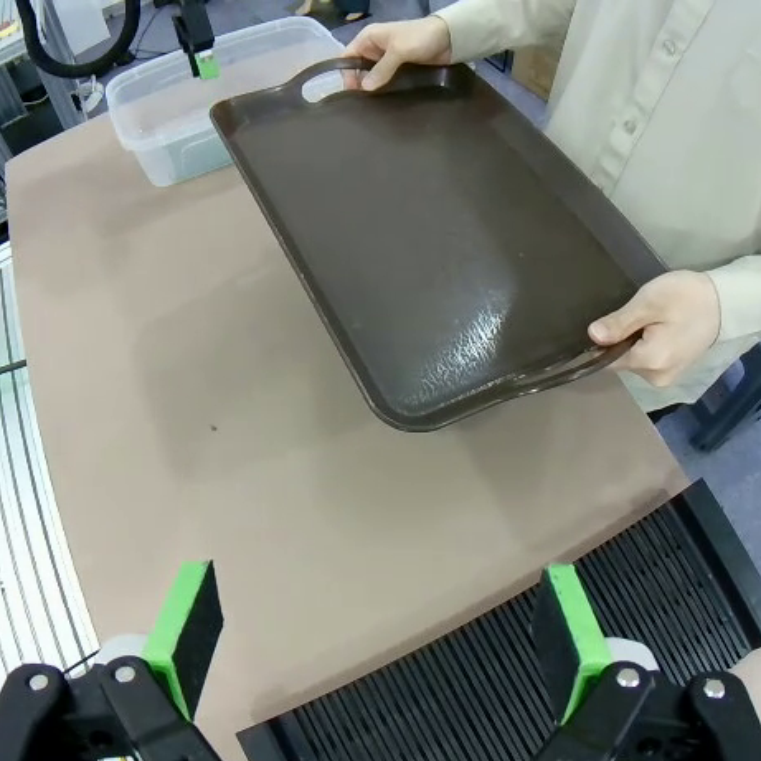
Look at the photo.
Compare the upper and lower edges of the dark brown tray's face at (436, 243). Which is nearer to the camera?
lower

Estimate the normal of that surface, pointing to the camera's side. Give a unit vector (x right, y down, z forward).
[0.06, -0.46, -0.88]

